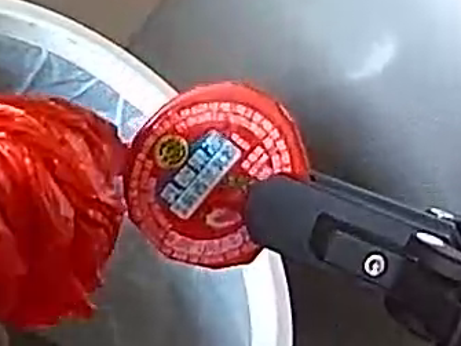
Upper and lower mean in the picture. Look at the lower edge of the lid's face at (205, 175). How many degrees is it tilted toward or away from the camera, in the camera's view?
16° away from the camera

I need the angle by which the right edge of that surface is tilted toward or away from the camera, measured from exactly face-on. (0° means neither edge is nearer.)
6° away from the camera

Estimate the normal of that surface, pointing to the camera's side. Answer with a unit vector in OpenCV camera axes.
x=0.13, y=0.26, z=-0.96

